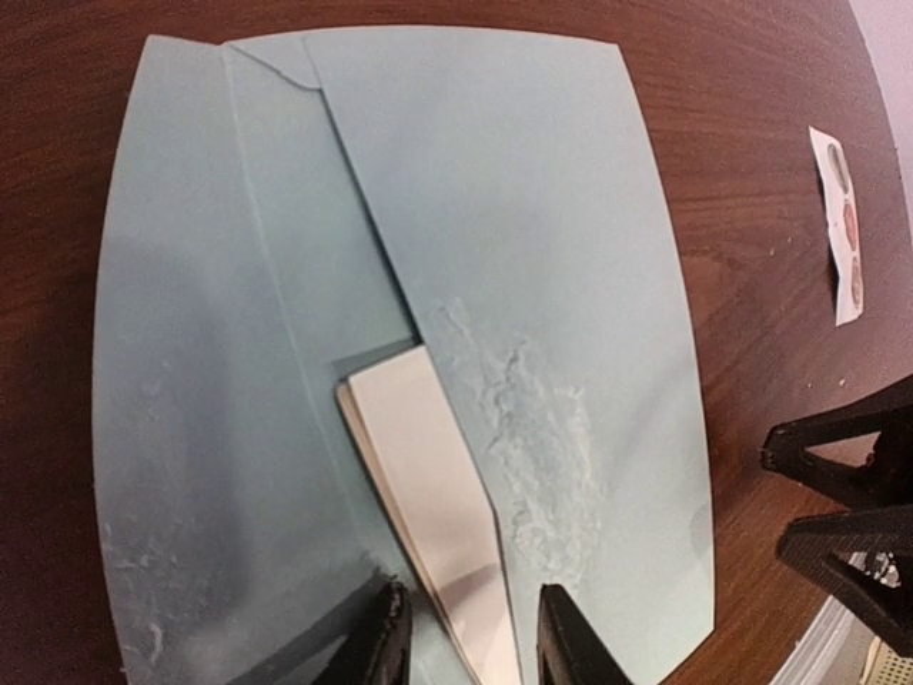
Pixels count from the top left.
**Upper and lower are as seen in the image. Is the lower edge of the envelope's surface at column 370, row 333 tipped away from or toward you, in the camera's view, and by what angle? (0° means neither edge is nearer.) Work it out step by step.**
Normal (right, down, forward): (0.47, 0.02, -0.88)
Result: 0 degrees.

